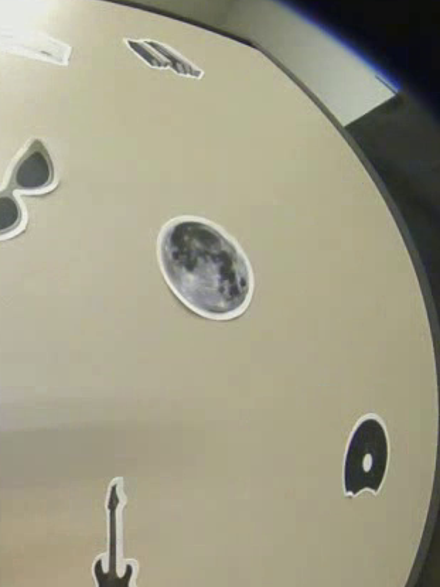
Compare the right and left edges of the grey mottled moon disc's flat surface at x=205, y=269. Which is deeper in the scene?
the right edge

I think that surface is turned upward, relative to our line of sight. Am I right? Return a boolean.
true

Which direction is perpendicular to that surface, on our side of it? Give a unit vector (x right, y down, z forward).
x=0.51, y=-0.28, z=-0.82

